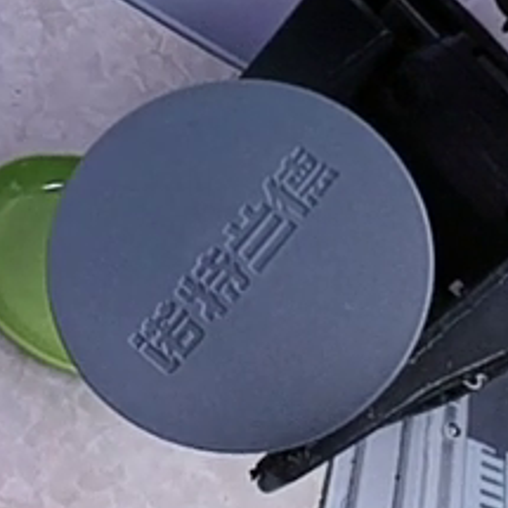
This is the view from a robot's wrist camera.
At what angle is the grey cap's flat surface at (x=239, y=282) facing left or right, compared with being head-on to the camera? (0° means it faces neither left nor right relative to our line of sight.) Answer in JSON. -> {"direction": "left", "degrees": 3}
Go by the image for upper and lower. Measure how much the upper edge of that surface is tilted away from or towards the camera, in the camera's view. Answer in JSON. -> {"direction": "away", "degrees": 4}
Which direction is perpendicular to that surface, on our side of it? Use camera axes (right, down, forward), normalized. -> (-0.04, -0.11, -0.99)
